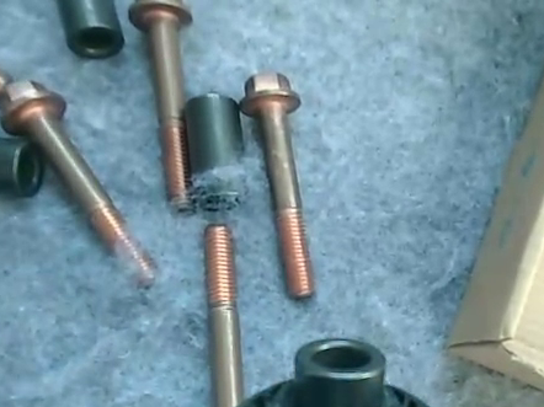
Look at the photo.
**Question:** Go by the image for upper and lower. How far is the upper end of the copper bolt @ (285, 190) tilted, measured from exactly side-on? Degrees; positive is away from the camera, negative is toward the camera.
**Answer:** 14

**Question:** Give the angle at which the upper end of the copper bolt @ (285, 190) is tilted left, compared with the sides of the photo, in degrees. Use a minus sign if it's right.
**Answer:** 9

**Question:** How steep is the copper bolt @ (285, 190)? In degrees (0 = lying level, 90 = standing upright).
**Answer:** 5°.

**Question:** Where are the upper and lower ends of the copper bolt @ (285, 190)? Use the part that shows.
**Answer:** (266, 72) and (302, 298)

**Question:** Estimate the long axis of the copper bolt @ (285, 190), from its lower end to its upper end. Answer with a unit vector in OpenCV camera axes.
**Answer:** x=-0.14, y=-0.97, z=0.22

